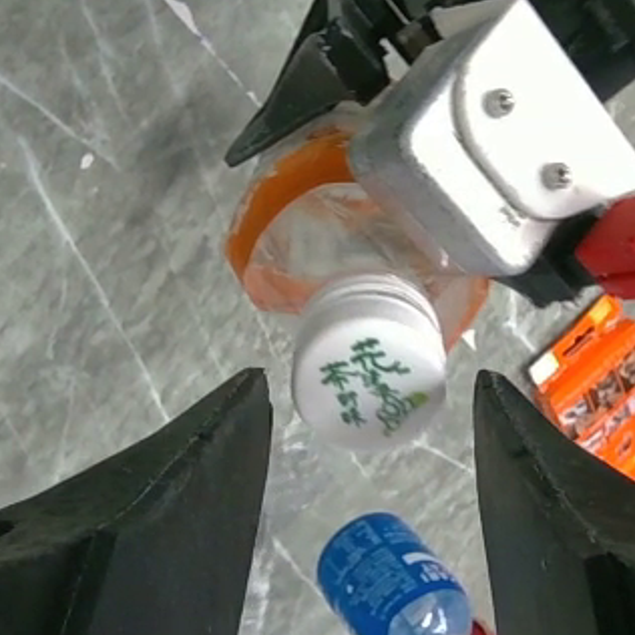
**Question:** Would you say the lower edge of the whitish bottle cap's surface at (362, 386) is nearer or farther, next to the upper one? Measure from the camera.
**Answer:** Farther

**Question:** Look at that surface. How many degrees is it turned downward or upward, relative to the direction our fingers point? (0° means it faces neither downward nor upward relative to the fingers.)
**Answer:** Up by 28 deg

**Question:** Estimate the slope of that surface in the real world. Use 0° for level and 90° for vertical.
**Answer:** 28 deg

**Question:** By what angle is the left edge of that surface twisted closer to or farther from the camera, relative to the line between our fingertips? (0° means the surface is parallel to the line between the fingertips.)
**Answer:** Closer by 4 deg

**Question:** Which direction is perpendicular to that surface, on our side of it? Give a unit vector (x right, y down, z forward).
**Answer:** (-0.03, 0.41, -0.91)

